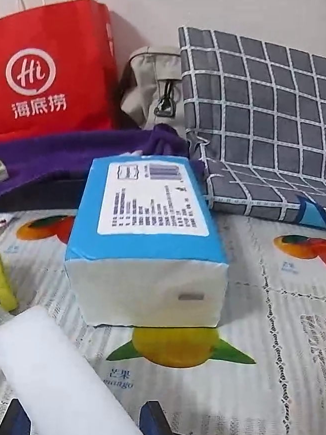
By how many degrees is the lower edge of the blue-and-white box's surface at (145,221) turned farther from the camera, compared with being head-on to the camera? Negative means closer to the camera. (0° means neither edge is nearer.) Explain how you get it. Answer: Normal (right, down, forward): x=0.03, y=-0.85, z=-0.52
Result: -58
